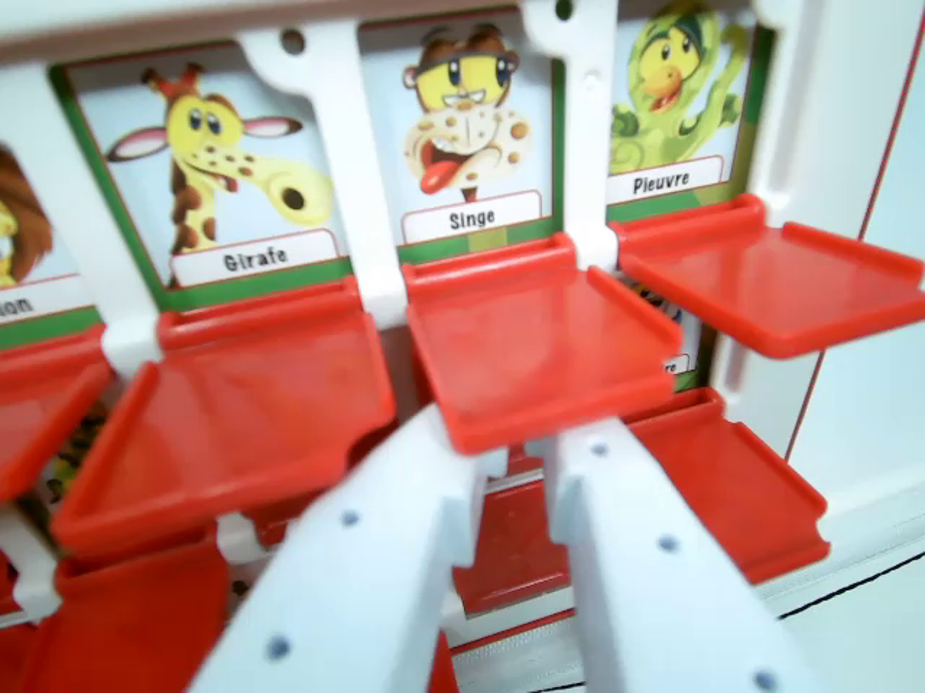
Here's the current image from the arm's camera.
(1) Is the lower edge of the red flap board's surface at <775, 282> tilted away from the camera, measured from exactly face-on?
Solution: No.
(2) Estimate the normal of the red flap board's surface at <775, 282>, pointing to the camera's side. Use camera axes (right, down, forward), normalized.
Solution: (-0.11, -0.87, -0.48)
